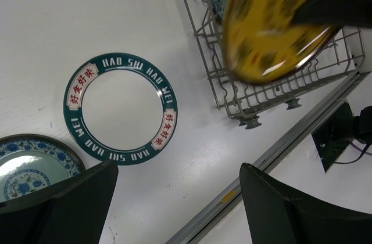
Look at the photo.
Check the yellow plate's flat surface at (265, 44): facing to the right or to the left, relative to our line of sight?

Right

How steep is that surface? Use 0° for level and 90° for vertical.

31°

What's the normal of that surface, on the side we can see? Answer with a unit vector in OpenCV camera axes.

x=0.10, y=0.31, z=-0.95

